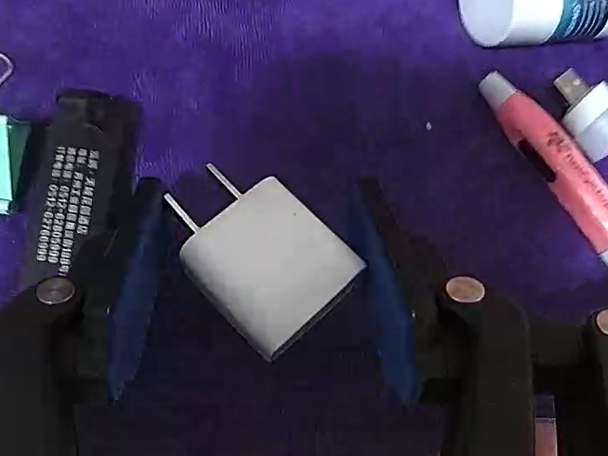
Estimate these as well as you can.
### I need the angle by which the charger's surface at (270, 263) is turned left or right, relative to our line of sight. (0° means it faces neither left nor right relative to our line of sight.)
3° right

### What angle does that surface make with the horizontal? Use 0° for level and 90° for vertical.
12°

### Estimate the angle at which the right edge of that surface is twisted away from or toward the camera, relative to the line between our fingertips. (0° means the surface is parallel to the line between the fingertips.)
1° away

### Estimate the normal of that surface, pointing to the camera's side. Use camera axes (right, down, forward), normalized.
(0.12, -0.19, -0.97)

